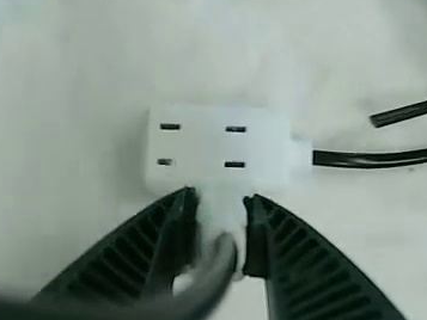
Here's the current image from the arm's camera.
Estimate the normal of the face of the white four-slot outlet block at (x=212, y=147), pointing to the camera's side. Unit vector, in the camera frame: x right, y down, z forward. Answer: x=-0.06, y=-0.25, z=-0.97
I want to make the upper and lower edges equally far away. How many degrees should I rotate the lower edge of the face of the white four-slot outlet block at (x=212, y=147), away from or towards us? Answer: Turn it 16 deg away from us
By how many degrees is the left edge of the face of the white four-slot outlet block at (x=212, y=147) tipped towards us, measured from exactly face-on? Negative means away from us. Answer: -3
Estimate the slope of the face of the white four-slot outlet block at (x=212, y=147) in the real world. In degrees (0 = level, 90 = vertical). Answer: 1 deg
